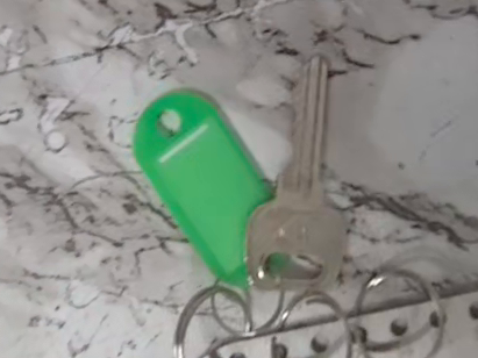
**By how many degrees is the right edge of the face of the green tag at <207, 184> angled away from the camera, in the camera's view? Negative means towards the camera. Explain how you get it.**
Normal (right, down, forward): x=0.08, y=0.11, z=-0.99
Result: 2

